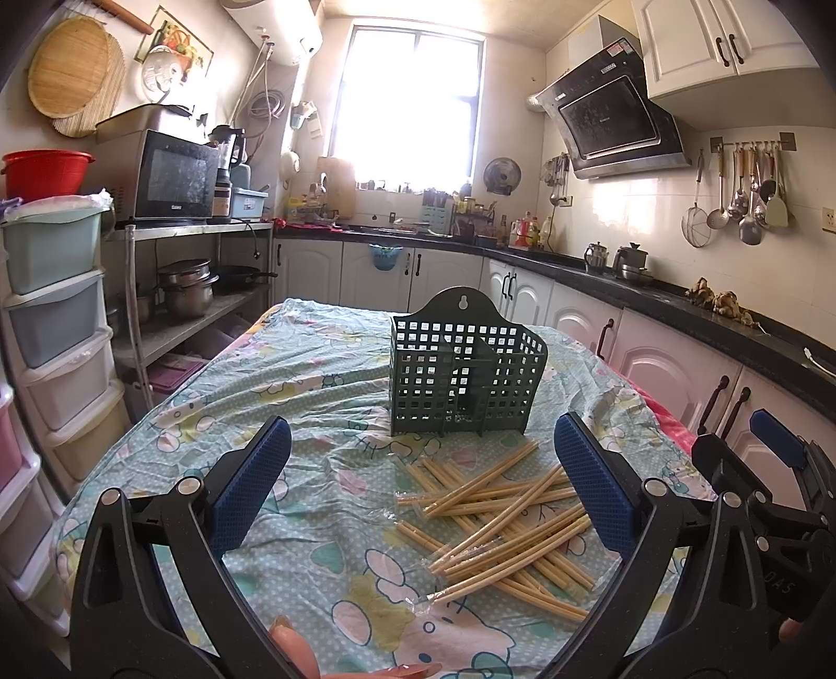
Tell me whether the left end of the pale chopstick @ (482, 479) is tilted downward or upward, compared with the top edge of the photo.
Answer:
Down
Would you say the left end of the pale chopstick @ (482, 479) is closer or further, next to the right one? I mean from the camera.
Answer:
Closer
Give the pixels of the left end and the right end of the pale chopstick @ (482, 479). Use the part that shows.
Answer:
(425, 513) and (537, 442)
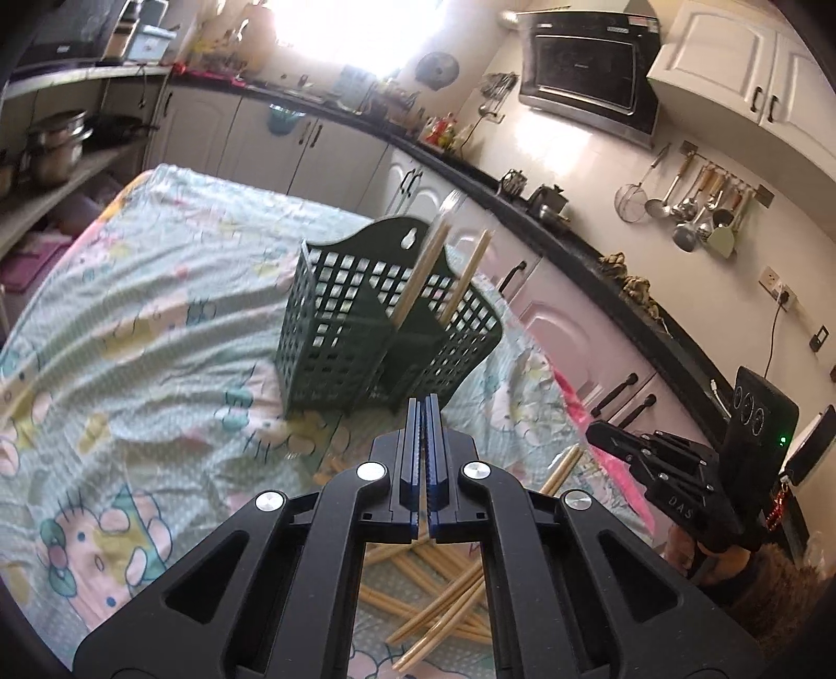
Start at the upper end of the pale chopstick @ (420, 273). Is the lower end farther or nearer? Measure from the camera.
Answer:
Farther
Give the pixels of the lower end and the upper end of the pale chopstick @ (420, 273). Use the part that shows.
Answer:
(393, 327) and (448, 220)
